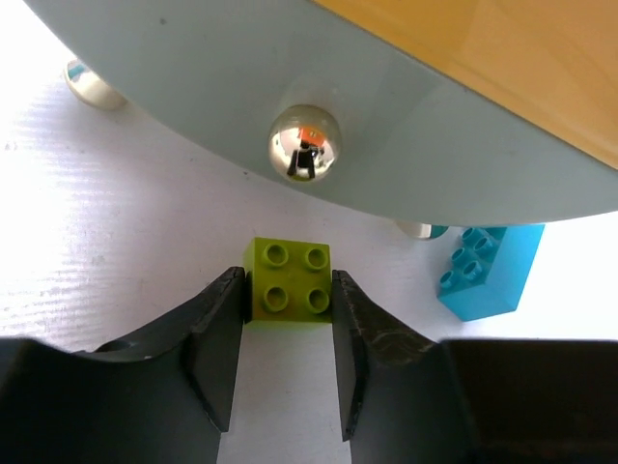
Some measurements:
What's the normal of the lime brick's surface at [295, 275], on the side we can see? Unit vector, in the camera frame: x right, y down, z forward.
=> [0.26, -0.36, -0.89]
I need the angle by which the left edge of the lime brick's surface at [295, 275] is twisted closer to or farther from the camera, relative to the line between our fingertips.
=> 15 degrees closer to the camera.
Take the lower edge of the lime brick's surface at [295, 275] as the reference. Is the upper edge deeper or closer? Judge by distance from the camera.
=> Deeper.
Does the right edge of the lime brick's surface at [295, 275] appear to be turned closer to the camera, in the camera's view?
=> No.
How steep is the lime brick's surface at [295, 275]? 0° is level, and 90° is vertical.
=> 7 degrees.
